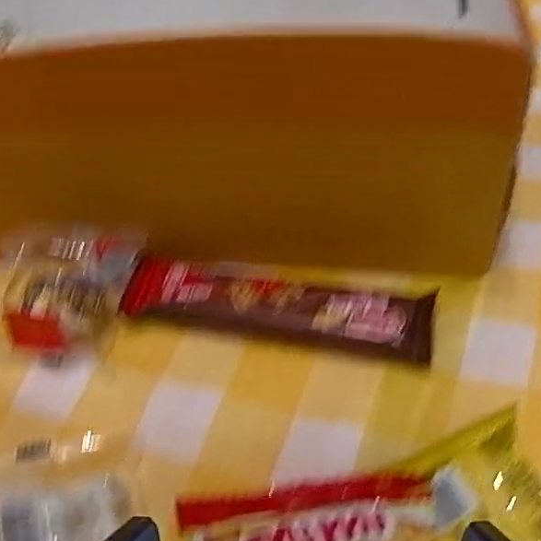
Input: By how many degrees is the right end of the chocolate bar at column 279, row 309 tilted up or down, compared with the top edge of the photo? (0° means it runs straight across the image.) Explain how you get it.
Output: Ends: right column 433, row 339; left column 124, row 280
Result: Down by 11 degrees
